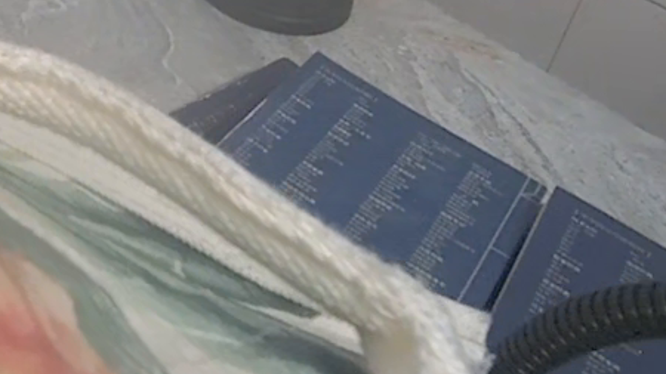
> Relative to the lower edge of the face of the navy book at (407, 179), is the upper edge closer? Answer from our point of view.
no
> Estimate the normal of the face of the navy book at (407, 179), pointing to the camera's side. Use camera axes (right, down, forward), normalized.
[0.30, -0.73, -0.62]
